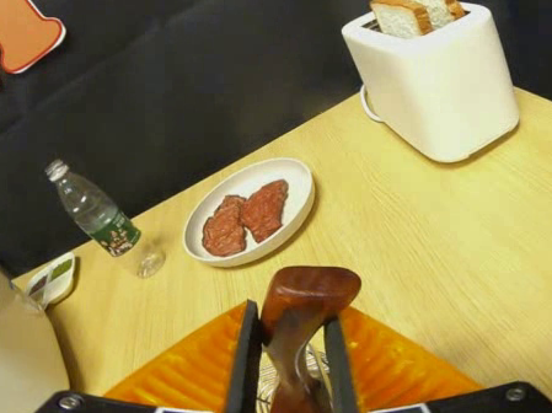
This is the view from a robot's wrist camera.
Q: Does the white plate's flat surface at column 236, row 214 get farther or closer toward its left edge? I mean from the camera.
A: Farther.
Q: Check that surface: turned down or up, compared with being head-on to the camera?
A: Up.
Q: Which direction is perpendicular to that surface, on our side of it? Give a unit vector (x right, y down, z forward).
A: [-0.50, -0.66, -0.55]
